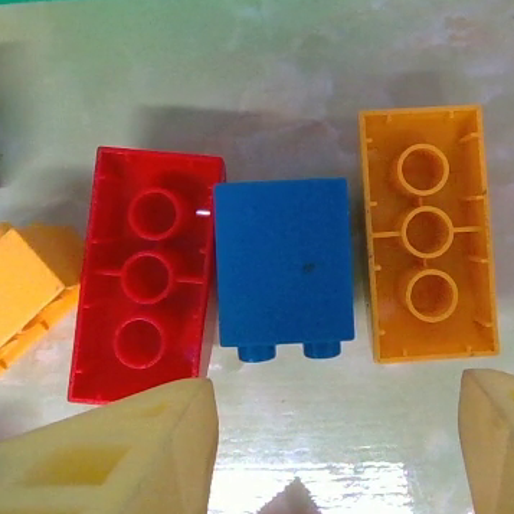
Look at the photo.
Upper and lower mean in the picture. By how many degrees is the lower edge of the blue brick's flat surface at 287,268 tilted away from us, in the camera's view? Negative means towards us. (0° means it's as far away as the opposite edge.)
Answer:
5
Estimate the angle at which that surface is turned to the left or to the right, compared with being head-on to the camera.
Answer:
3° to the left
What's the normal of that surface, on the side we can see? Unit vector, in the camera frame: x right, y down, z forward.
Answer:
x=-0.10, y=0.07, z=-0.99
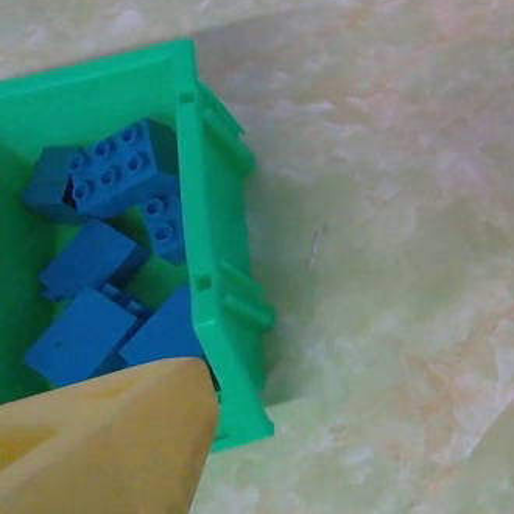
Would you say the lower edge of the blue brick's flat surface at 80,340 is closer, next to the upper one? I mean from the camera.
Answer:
yes
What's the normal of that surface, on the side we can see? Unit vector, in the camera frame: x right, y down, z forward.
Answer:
x=-0.33, y=-0.27, z=-0.90
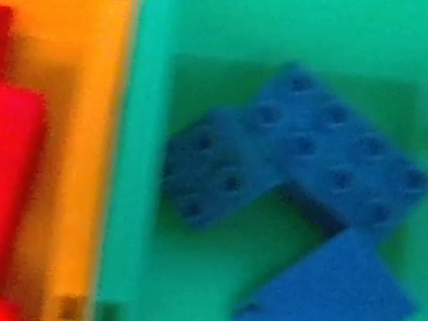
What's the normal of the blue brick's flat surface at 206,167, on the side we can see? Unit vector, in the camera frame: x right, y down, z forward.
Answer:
x=-0.27, y=0.05, z=-0.96
